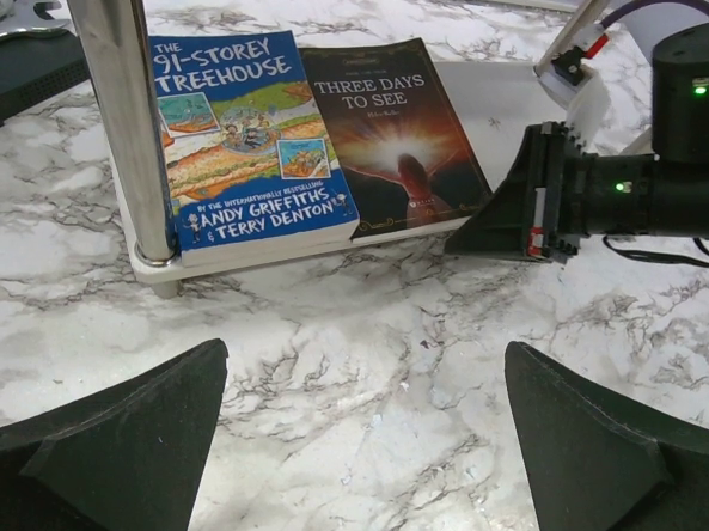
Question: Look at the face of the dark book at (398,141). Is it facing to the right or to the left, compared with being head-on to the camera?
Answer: right

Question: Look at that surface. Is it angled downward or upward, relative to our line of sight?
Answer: up

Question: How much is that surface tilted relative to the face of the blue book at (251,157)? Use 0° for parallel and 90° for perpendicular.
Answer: 2°

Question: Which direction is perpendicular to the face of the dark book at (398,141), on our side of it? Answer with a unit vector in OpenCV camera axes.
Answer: (0.18, -0.43, -0.88)

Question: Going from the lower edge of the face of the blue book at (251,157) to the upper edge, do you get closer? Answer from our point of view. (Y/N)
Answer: N

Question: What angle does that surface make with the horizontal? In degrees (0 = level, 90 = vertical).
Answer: 2°

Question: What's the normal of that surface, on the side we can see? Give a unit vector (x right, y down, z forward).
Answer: (0.22, -0.44, -0.87)

